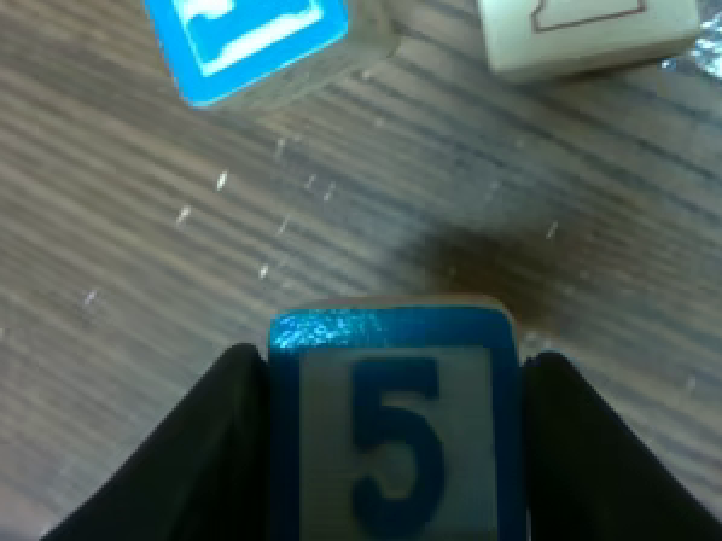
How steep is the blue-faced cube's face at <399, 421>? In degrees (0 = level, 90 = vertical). 13 degrees
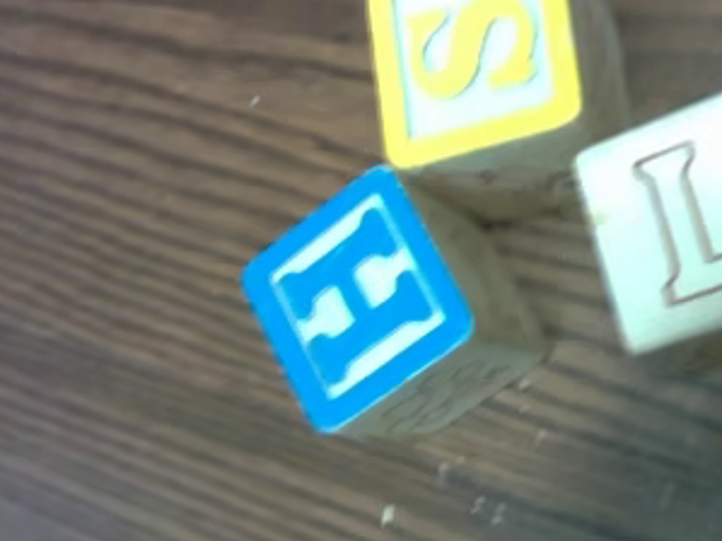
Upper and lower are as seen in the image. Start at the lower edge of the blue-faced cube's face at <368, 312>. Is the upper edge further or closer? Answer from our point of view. Further
